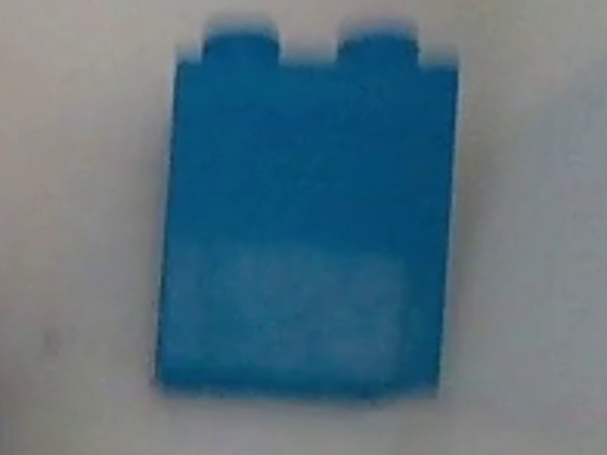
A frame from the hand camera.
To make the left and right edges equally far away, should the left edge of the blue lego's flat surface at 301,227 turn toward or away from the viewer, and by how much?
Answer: Turn it 9° away from the viewer.
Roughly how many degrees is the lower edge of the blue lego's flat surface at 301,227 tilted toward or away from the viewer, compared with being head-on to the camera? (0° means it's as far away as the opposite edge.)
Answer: 10° toward.
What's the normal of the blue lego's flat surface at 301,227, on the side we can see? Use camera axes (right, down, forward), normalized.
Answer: (0.16, -0.17, -0.97)
